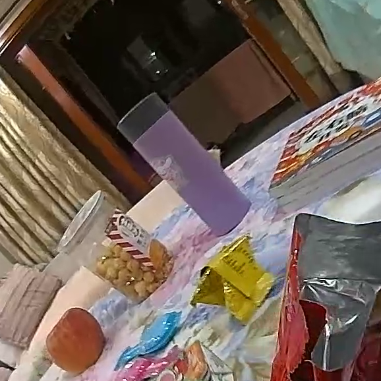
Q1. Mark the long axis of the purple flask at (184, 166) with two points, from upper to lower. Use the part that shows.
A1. (134, 106) and (236, 226)

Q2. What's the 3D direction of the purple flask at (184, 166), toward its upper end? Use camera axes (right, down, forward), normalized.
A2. (-0.65, -0.74, -0.16)

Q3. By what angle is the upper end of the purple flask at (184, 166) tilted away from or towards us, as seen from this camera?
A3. towards by 6°

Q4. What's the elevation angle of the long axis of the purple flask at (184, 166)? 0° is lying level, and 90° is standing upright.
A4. 87°

